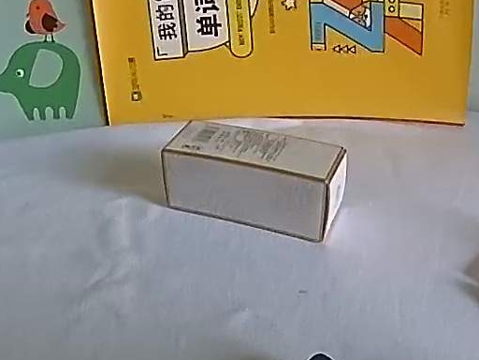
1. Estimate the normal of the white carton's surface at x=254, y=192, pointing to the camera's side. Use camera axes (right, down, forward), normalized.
x=-0.33, y=0.49, z=-0.81
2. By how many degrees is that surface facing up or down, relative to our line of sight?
32° down
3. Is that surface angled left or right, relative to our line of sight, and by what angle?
21° left
